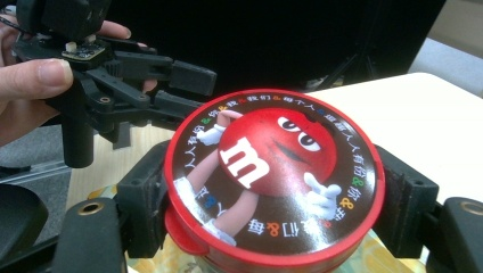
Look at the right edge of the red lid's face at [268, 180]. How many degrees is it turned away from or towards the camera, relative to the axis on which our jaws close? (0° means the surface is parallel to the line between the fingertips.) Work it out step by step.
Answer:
Normal (right, down, forward): [0.02, -0.65, -0.76]
Line between the fingertips: [1.00, 0.01, 0.01]
Result: 1° away
